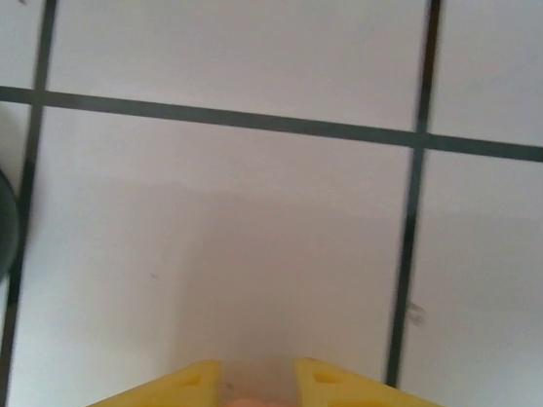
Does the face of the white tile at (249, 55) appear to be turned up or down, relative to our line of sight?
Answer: up
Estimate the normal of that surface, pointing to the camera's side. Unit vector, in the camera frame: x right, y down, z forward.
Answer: x=0.03, y=-0.09, z=-1.00
